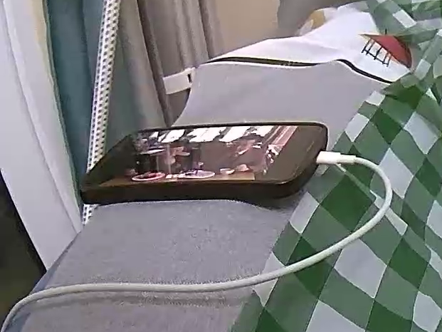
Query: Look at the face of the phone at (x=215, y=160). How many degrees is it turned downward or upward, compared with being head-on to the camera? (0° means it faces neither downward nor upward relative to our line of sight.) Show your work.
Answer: Normal (right, down, forward): [-0.19, -0.86, -0.47]
Result: 62 degrees upward.
